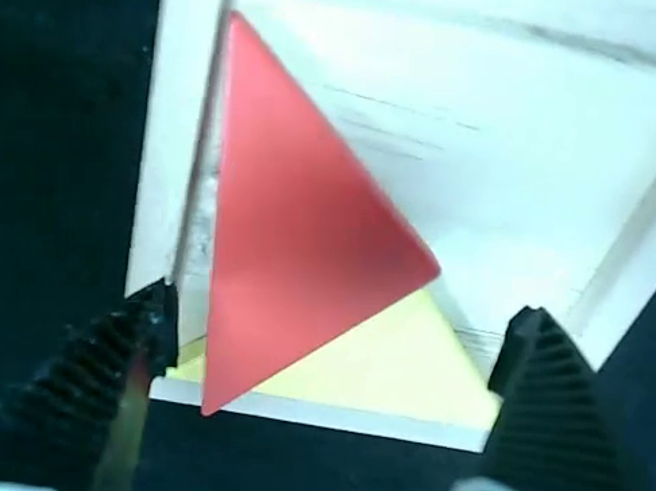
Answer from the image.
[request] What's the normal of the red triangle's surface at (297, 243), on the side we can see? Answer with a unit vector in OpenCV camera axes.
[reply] (0.10, 0.50, -0.86)
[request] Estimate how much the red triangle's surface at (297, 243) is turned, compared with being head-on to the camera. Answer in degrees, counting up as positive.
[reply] -30
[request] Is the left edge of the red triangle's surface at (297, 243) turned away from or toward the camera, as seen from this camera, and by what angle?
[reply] 4 degrees toward
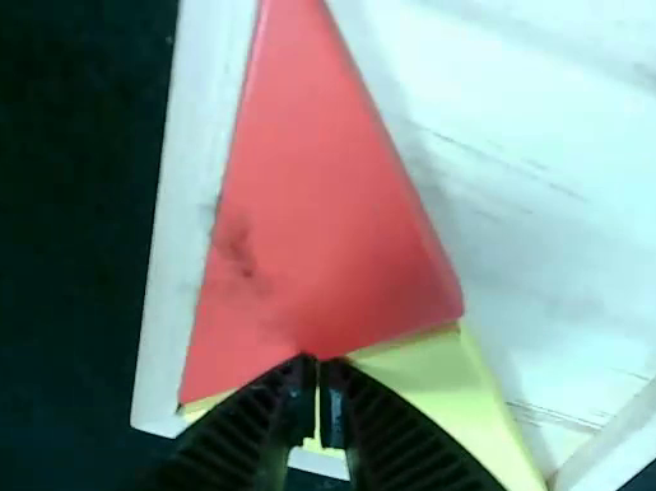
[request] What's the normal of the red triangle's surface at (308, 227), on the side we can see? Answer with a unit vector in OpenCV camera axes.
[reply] (-0.11, 0.56, -0.82)
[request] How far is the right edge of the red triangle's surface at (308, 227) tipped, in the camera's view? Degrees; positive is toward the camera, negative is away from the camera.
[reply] 9
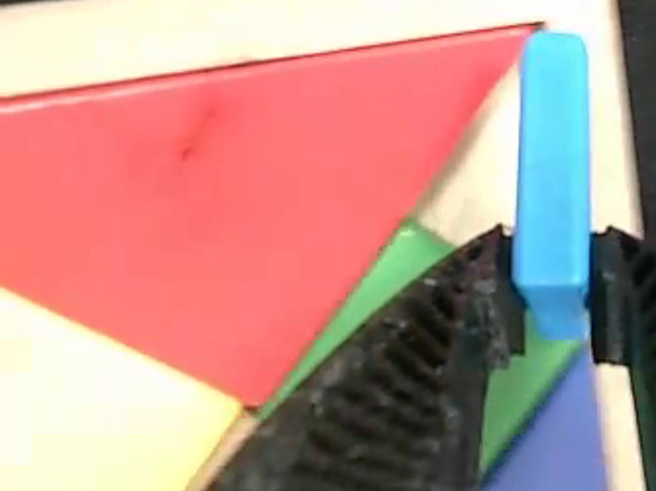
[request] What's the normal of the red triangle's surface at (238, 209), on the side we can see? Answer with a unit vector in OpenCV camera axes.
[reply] (0.11, 0.33, -0.94)
